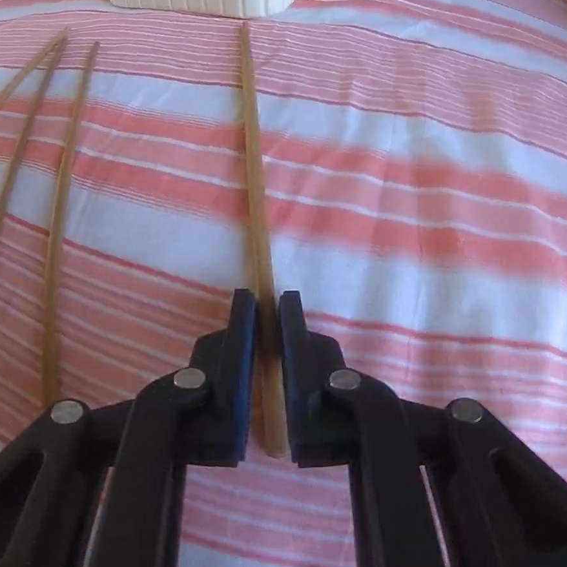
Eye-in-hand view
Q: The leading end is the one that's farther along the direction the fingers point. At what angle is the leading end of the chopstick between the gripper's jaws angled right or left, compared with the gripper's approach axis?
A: Left by 5°
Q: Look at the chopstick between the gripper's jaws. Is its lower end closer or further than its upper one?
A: Closer
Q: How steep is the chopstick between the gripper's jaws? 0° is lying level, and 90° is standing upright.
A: 1°
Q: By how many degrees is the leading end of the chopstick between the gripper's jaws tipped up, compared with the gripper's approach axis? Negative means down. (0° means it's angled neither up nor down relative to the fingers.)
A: 37
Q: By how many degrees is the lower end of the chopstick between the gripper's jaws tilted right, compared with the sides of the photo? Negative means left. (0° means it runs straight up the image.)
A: 5
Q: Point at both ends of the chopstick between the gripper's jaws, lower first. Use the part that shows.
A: (278, 457) and (243, 22)
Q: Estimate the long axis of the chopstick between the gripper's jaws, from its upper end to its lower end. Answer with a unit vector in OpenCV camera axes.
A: [0.10, 0.90, -0.43]
